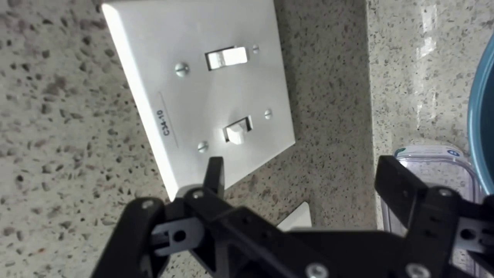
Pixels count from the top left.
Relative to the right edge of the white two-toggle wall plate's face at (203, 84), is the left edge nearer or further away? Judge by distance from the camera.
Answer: Nearer
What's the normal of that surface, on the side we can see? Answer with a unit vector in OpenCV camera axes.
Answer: [0.71, 0.11, -0.70]
